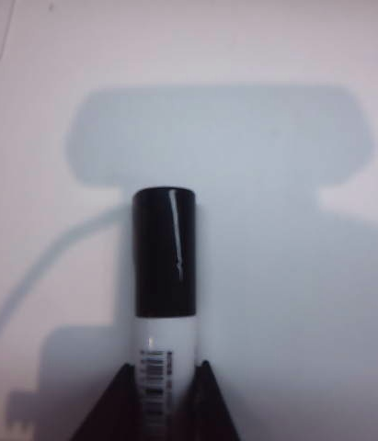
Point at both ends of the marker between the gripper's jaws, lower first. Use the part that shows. (163, 439) and (165, 186)
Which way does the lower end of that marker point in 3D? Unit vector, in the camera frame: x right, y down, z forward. (0.00, 0.99, -0.14)
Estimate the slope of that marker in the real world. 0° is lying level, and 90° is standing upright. 0°
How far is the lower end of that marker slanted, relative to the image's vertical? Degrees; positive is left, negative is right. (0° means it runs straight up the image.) 1
